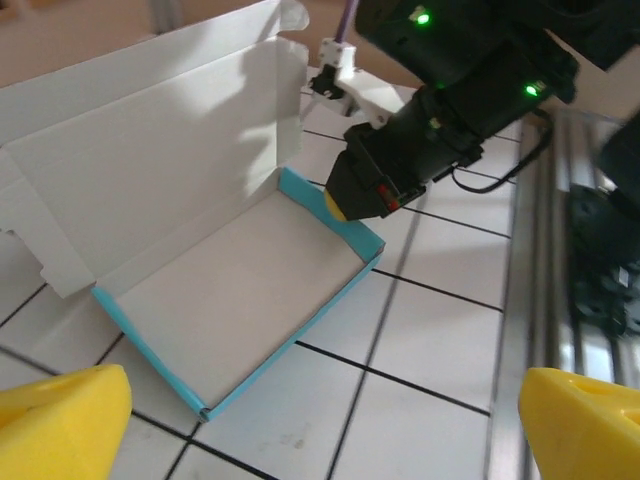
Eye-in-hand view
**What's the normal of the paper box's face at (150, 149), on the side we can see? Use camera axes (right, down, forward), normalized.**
(0.73, 0.60, -0.33)

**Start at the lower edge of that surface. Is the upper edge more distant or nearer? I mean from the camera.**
nearer

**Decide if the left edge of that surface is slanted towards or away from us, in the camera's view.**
towards

